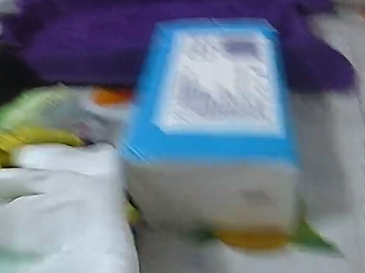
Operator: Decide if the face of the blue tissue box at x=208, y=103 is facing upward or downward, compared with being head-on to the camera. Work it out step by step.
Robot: Normal (right, down, forward): x=-0.09, y=-0.76, z=-0.64
Result: up
